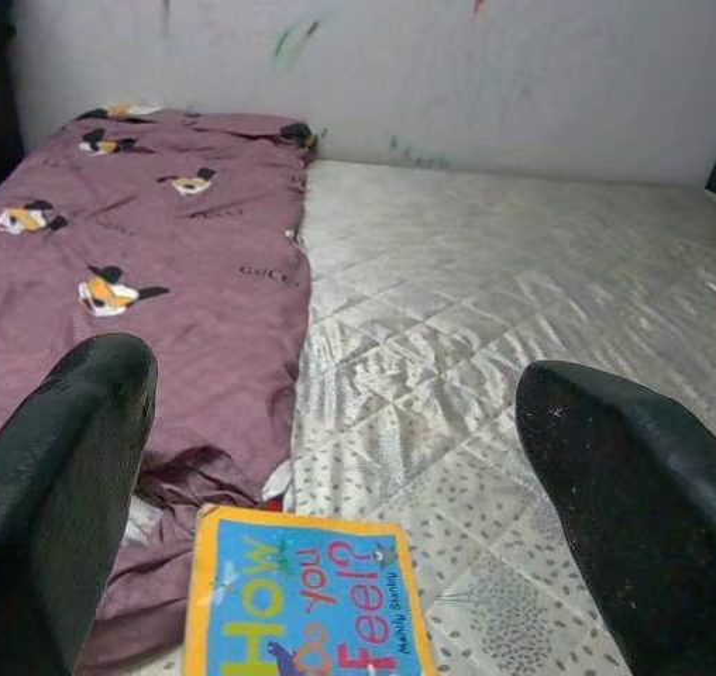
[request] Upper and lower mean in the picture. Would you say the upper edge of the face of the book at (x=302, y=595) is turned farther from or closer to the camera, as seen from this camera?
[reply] farther
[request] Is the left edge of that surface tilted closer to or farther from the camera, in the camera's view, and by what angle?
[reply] 17 degrees closer
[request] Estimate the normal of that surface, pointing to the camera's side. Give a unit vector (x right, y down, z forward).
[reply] [0.30, -0.79, -0.54]
